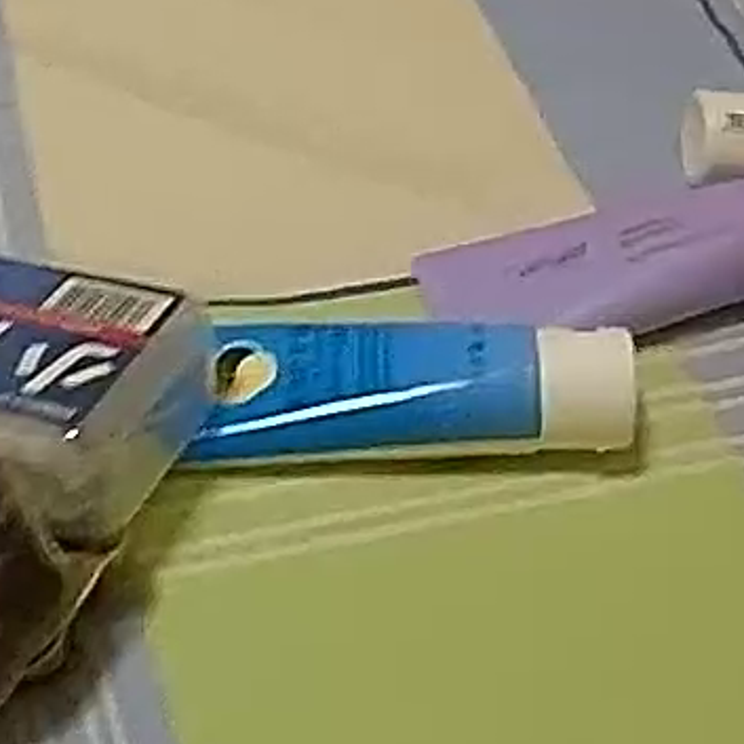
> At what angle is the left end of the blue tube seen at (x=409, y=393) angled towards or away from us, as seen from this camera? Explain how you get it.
Ends: left (x=177, y=398); right (x=639, y=391)
Axis, right to left (right, down, forward): (-1.00, 0.02, 0.06)
Result: away by 2 degrees
